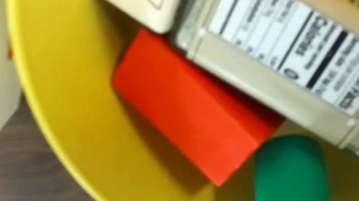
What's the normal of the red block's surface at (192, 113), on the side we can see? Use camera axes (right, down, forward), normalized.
[-0.45, 0.21, -0.87]
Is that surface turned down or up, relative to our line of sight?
Down
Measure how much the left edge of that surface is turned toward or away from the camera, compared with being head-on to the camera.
26° away from the camera
